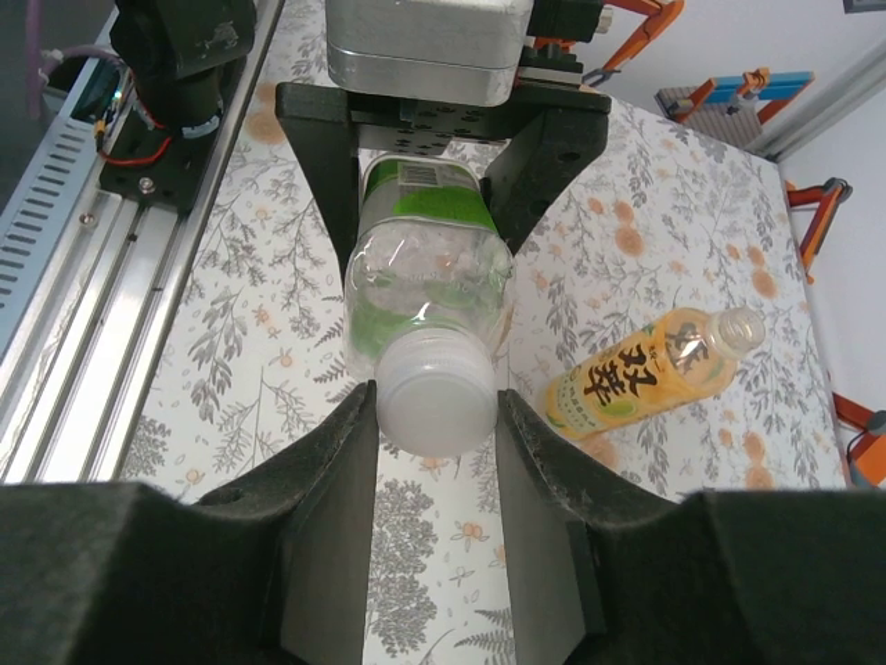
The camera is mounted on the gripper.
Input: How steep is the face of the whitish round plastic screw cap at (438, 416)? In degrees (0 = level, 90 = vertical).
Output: 53 degrees
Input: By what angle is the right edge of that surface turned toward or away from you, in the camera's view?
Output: 4 degrees away from me
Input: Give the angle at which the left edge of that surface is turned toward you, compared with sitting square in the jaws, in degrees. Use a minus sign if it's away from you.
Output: 4
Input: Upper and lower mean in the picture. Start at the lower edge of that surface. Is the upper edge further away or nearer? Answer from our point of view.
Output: nearer
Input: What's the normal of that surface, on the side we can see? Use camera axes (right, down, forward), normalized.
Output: x=0.06, y=0.47, z=-0.88
